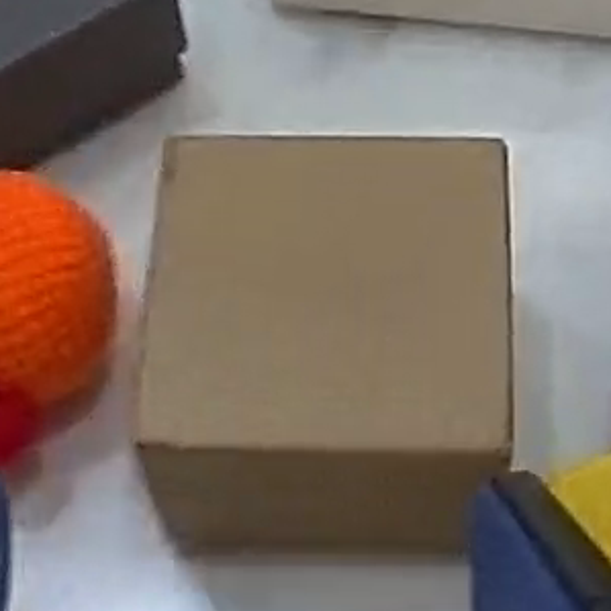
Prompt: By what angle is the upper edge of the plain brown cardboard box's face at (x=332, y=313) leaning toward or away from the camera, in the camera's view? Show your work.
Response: Normal (right, down, forward): [-0.08, -0.47, -0.88]
Result: Away by 28 degrees.

